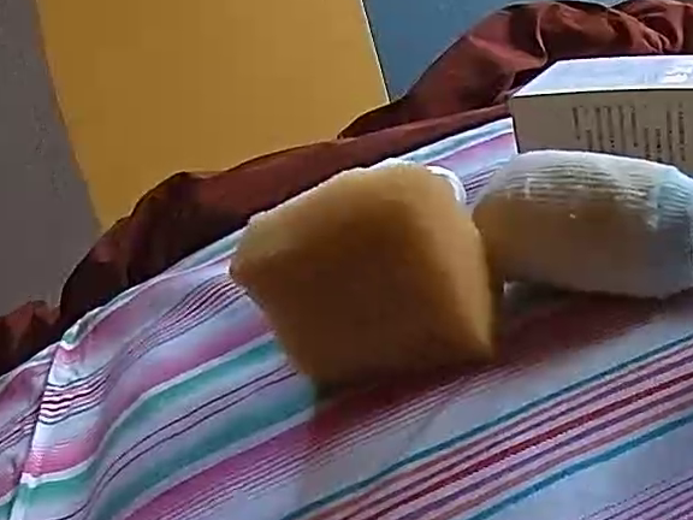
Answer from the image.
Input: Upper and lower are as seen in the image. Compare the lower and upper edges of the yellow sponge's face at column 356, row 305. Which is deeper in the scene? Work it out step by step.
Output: Normal (right, down, forward): (-0.14, 0.70, -0.70)
Result: the lower edge
